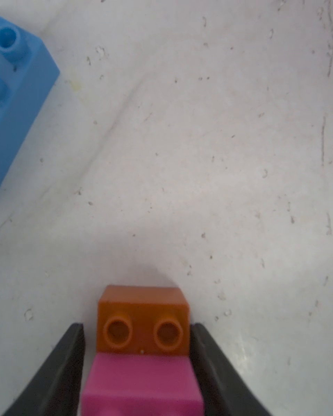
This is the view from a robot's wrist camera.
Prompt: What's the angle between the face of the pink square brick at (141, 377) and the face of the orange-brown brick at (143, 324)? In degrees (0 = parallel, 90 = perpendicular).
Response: 82°

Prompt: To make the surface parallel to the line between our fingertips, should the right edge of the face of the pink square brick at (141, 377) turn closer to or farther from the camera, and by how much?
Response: turn it 2° closer to the camera

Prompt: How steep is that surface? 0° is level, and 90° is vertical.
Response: 80°

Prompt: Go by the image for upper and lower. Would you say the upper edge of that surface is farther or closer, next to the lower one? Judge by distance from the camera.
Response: farther

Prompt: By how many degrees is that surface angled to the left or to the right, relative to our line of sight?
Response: 3° to the right

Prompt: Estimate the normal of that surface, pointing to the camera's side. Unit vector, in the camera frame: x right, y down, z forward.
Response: x=0.04, y=-0.99, z=-0.12

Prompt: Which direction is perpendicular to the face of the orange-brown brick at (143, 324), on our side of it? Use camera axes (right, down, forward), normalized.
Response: x=0.07, y=-0.02, z=-1.00

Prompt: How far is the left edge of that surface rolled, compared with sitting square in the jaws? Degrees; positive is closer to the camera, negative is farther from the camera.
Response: -2

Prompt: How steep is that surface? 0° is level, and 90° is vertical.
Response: 2°

